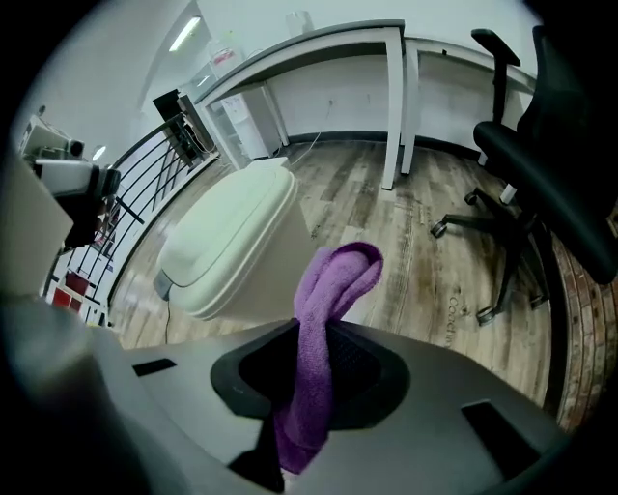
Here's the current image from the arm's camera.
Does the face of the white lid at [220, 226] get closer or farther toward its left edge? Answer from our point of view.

Farther.

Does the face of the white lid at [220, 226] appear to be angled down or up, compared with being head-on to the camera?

Up.

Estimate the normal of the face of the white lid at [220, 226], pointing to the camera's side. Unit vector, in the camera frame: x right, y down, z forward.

(-0.22, -0.54, -0.81)

